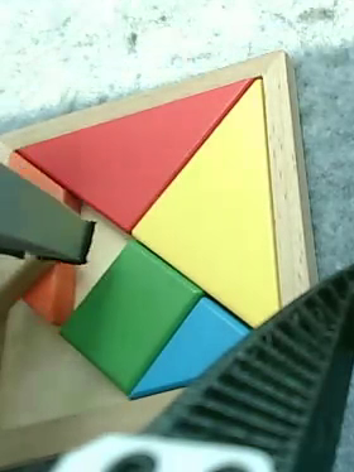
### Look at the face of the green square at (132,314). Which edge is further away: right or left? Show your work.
Normal (right, down, forward): x=-0.55, y=-0.30, z=-0.78
Result: Left

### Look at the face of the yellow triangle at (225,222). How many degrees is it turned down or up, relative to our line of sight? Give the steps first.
Normal (right, down, forward): x=-0.54, y=-0.33, z=-0.78
Result: 23° up

